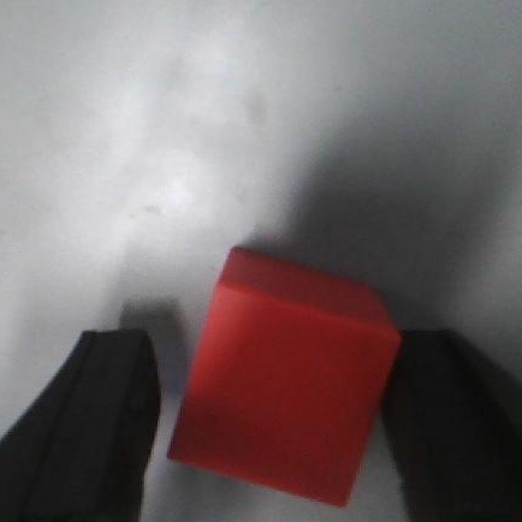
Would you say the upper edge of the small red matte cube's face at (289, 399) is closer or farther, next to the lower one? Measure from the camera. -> Closer.
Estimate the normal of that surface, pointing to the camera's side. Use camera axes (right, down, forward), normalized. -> [0.06, 0.18, -0.98]
